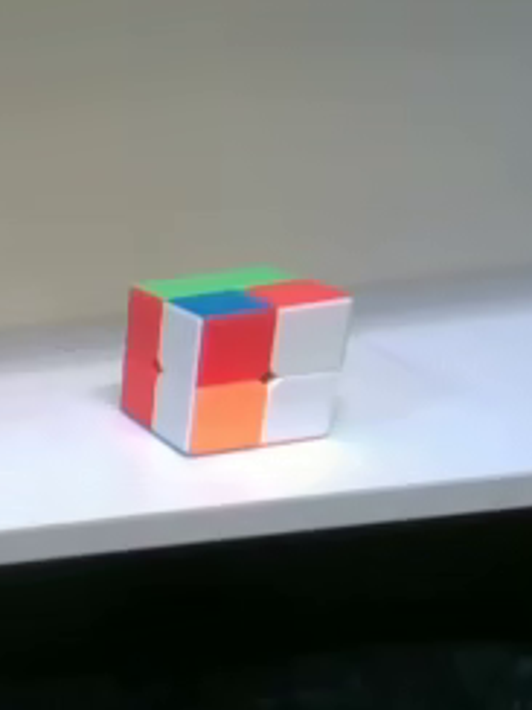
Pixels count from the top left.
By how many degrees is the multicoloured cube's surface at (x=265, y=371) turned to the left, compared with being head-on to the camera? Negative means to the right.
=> -32
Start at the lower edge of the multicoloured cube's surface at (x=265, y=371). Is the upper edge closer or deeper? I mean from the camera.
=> Closer
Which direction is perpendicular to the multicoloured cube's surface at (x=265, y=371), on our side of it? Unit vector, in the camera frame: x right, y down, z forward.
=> x=0.50, y=0.36, z=-0.79
